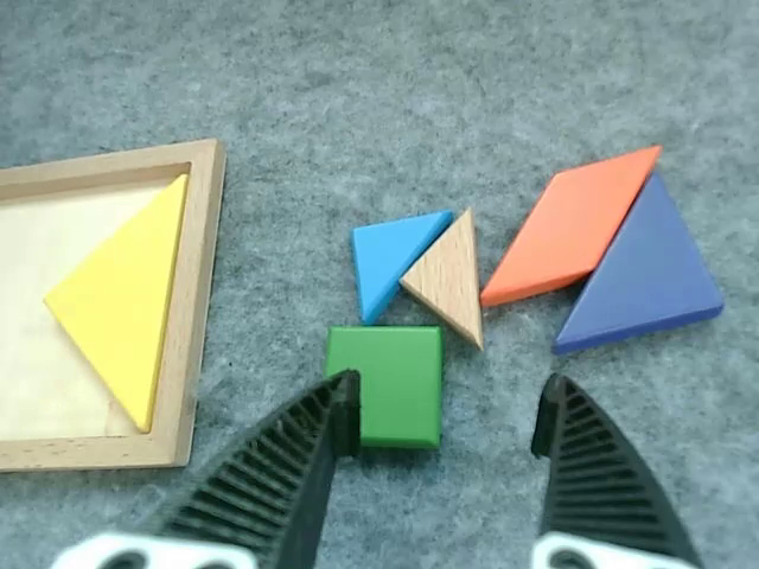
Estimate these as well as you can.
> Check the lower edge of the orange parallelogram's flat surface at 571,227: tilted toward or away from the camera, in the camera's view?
Toward the camera
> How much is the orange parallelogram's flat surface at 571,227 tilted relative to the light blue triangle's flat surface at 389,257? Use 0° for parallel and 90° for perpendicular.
2 degrees
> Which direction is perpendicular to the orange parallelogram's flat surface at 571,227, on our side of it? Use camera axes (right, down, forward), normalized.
[-0.22, -0.39, -0.89]
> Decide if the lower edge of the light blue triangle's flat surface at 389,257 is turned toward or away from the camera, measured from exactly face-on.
Toward the camera
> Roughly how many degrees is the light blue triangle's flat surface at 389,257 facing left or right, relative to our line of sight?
Left by 11 degrees
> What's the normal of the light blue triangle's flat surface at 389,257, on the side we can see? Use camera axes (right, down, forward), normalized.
[-0.19, -0.39, -0.90]
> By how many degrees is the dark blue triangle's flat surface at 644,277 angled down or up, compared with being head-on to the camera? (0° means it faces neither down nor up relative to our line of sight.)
Up by 25 degrees
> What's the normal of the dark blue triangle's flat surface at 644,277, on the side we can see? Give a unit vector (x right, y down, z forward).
[-0.24, -0.40, -0.88]
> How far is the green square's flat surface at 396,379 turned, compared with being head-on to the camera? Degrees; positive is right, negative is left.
-10
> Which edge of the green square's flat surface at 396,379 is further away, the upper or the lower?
The upper edge
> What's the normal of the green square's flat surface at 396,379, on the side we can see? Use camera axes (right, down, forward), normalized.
[-0.20, -0.41, -0.89]
